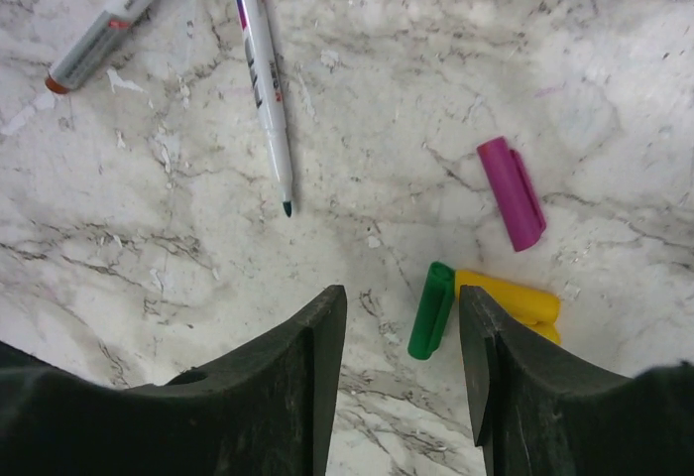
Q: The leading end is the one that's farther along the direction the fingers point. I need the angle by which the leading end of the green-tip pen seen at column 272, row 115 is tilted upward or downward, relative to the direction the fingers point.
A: 58 deg up.
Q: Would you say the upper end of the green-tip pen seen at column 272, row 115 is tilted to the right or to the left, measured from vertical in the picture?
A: Left.
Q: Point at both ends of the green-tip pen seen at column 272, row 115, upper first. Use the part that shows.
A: column 249, row 0 and column 291, row 215
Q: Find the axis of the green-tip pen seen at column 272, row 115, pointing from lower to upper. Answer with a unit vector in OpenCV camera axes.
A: [-0.15, -0.95, -0.28]
